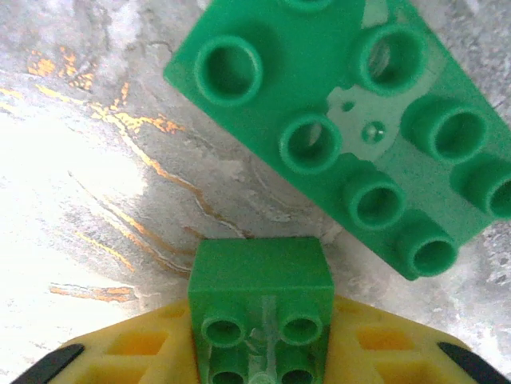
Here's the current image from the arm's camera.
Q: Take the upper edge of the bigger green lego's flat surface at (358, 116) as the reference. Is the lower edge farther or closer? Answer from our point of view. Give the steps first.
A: Normal (right, down, forward): [0.03, 0.42, -0.91]
Result: farther
